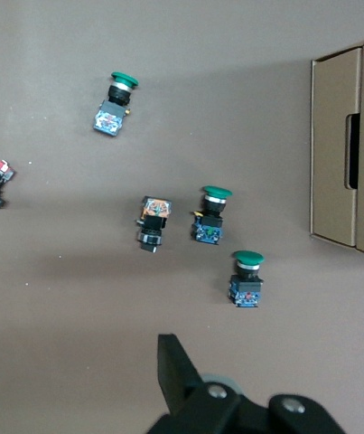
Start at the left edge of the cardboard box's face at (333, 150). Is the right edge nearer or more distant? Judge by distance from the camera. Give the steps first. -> Normal (right, down, forward): (-0.96, 0.11, -0.25)
Result: nearer
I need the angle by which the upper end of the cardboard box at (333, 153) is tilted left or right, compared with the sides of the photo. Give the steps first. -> Ends: upper (333, 51); lower (334, 248)
Result: 0 degrees
